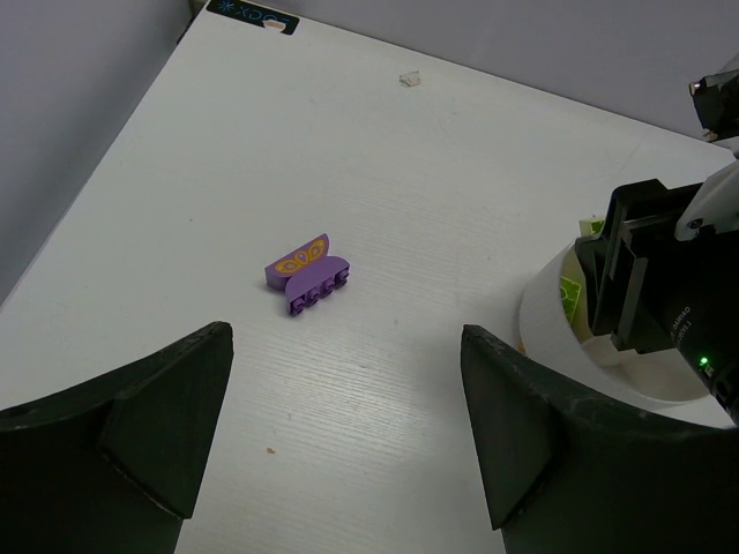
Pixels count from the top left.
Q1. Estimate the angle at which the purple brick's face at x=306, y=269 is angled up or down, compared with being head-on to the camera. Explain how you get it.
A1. Normal (right, down, forward): x=0.15, y=-0.40, z=-0.91
Result: Up by 24°.

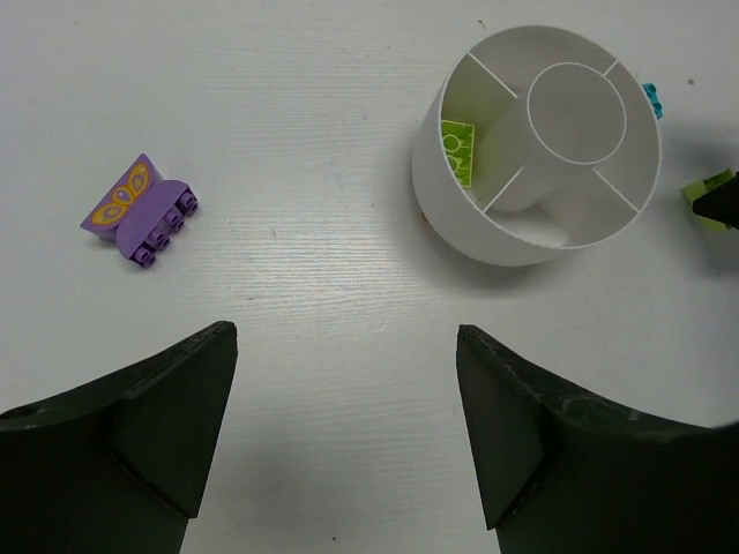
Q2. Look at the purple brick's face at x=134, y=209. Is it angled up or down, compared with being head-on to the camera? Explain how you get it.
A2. Normal (right, down, forward): x=0.18, y=-0.14, z=-0.97
Result: Up.

